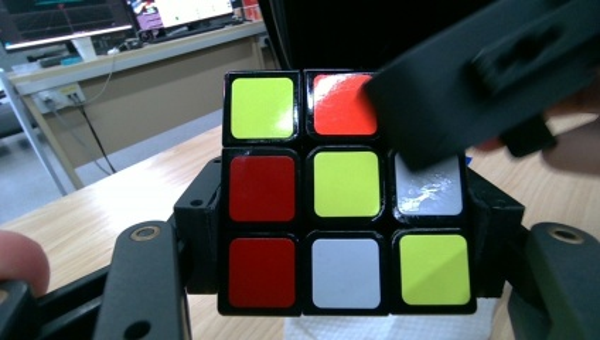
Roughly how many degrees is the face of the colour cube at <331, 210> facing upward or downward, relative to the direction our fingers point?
24 degrees up
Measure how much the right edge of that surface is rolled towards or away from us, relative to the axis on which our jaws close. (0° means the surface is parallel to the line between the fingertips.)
3 degrees towards
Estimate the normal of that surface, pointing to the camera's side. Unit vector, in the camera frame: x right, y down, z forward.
[-0.06, -0.11, -0.99]
